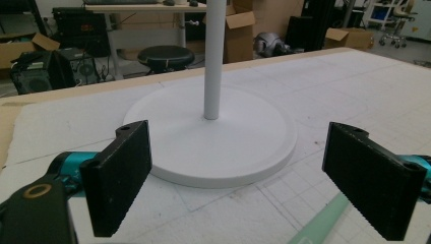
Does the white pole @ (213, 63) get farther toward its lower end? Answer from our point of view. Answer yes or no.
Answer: yes
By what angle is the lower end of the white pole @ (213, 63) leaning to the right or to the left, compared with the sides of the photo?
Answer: 2° to the left
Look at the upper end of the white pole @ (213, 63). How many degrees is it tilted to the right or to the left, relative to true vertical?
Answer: 1° to the right
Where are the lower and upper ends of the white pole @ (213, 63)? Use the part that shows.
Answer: (211, 119) and (216, 0)
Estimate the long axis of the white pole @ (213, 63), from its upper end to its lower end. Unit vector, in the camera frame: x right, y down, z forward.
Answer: (-0.05, 0.85, 0.52)
